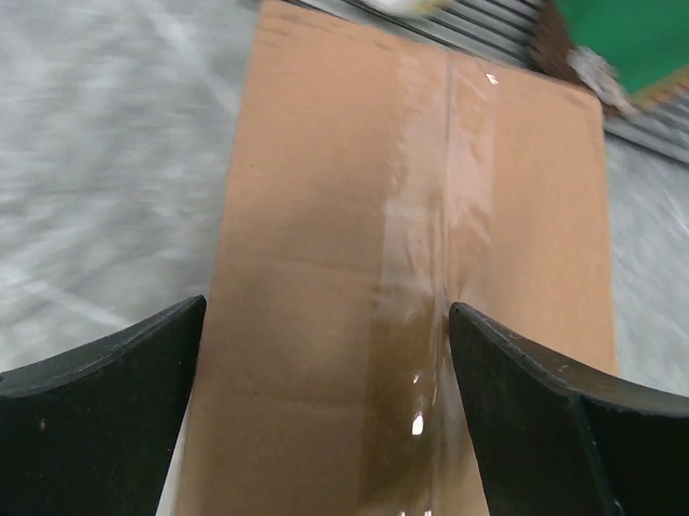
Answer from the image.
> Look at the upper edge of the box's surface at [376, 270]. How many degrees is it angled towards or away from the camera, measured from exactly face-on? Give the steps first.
Normal (right, down, forward): (0.25, -0.23, -0.94)
Result: away from the camera by 13 deg
